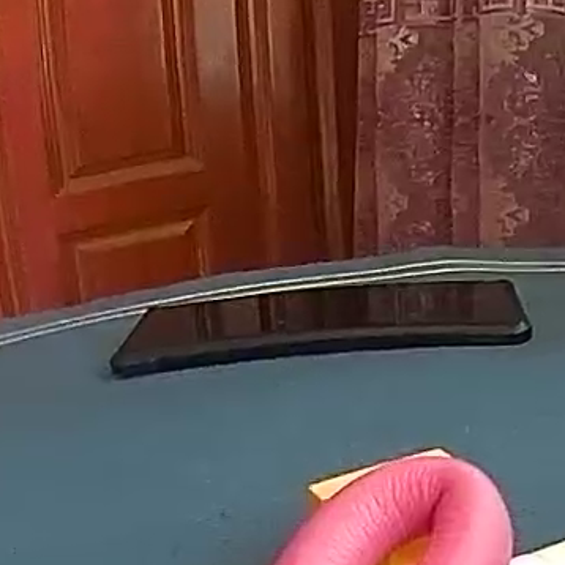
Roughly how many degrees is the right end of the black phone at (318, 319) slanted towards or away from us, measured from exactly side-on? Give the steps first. Ends: right (529, 310); left (109, 347)
Axis, left to right (right, down, forward): x=0.99, y=-0.08, z=-0.07
Result: Towards by 2 deg
